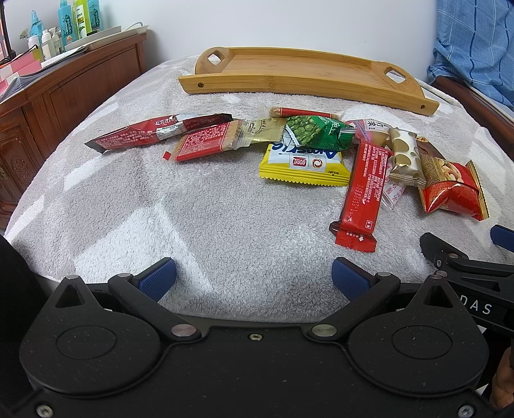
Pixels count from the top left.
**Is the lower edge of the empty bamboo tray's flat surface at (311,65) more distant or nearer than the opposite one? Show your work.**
Normal (right, down, forward): x=0.00, y=-0.69, z=-0.73
Result: Nearer.

